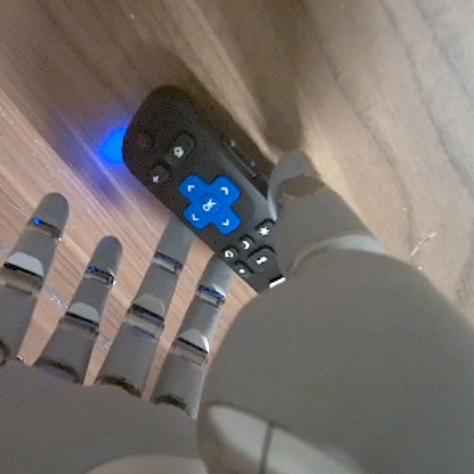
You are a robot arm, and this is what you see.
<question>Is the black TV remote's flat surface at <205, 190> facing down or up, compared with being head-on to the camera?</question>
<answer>Down</answer>
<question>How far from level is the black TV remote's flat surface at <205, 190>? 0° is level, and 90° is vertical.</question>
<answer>14 degrees</answer>
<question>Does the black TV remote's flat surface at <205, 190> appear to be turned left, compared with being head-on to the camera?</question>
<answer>Yep</answer>
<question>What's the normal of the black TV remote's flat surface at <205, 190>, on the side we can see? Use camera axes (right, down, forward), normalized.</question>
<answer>[-0.11, 0.56, -0.82]</answer>
